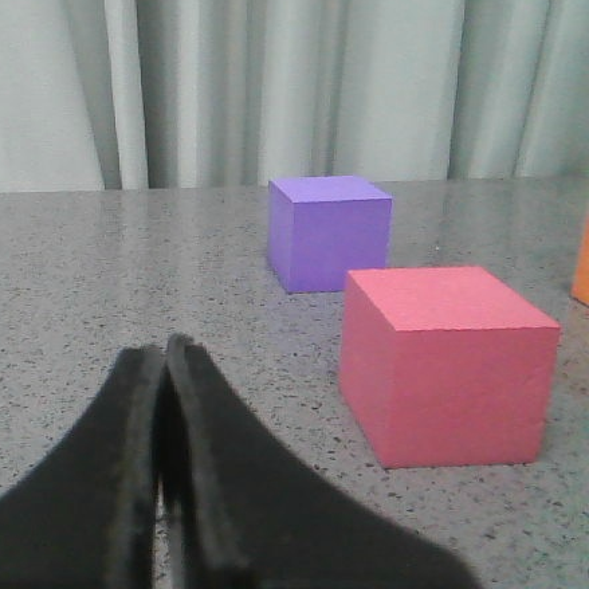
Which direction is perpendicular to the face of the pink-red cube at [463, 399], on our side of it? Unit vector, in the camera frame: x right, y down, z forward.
[0.18, 0.40, -0.90]
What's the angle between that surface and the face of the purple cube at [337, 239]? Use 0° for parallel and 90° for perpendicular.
4°.
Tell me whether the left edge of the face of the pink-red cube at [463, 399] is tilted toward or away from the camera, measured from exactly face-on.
Toward.
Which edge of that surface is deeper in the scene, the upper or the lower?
The lower edge.
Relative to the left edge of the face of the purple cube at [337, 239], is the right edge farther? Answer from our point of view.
Yes.
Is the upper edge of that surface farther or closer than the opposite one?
Closer.
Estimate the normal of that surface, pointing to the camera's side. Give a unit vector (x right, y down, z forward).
[0.25, 0.42, -0.87]
